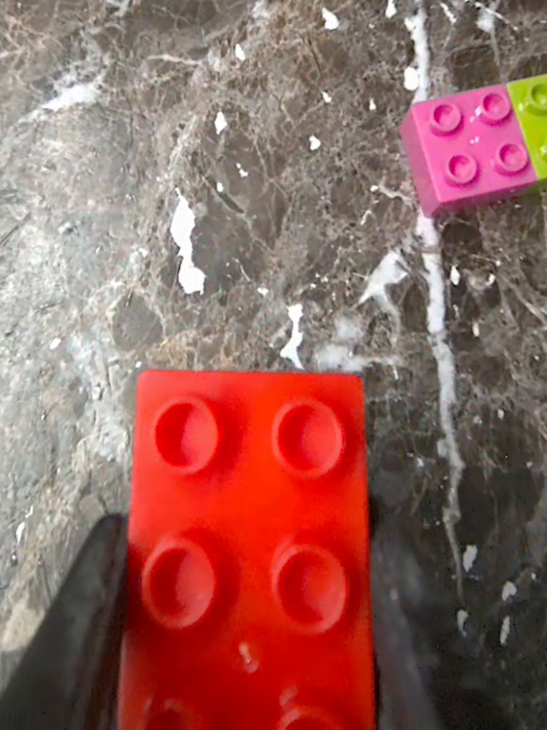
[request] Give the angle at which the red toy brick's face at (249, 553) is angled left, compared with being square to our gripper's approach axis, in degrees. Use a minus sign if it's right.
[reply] 2
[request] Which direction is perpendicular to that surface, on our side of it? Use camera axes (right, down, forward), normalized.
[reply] (0.02, -0.04, -1.00)
